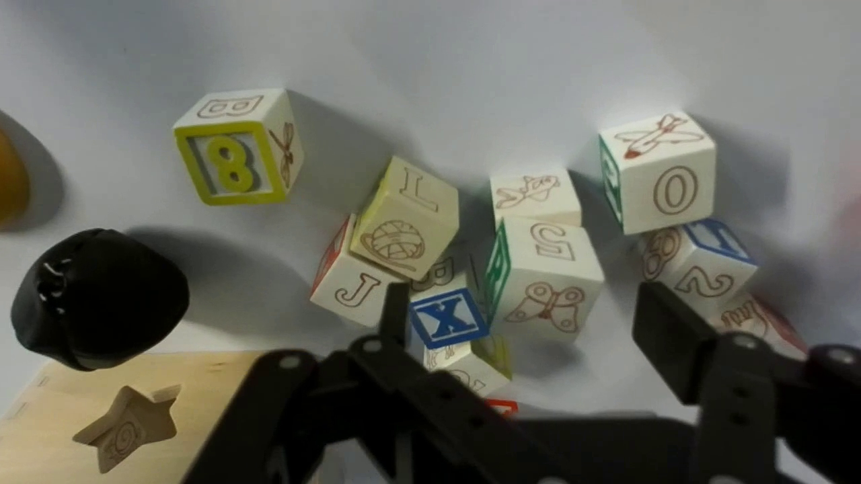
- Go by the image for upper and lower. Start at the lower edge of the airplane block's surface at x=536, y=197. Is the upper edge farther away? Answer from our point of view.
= Yes.
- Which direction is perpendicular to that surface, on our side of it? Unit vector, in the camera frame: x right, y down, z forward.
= [-0.16, -0.80, -0.58]
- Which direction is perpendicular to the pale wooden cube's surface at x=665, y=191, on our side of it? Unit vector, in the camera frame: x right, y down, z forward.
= [-0.02, 0.57, -0.82]
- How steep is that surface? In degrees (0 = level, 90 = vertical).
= 2°.
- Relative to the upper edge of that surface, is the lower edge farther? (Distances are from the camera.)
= Yes.
